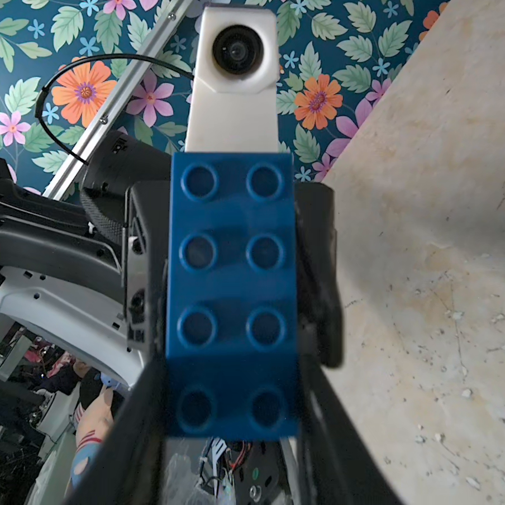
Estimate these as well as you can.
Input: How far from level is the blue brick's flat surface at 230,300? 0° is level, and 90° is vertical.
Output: 72 deg
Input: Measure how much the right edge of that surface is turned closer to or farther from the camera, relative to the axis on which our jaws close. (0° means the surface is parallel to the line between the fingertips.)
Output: 1 deg farther from the camera
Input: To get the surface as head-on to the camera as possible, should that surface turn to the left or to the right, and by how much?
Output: Turn it 2 deg to the left
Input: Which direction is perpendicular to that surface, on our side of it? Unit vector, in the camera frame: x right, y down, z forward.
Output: x=0.09, y=-0.02, z=-1.00
